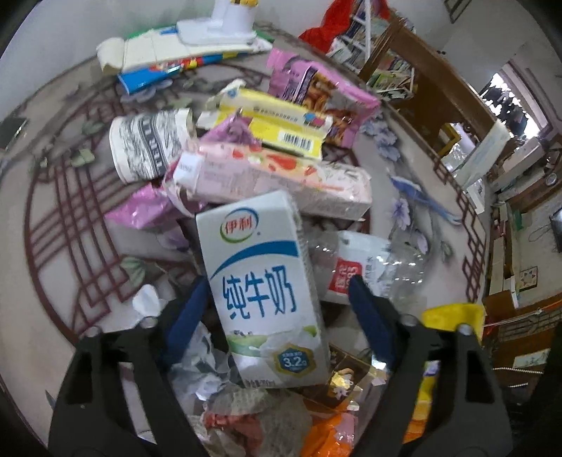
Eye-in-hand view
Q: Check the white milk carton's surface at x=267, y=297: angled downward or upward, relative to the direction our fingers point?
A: Up
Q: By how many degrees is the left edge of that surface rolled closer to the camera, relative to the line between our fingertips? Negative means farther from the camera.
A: -11
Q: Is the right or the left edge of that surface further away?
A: Left
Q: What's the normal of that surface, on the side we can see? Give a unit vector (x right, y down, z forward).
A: [-0.17, -0.02, -0.99]
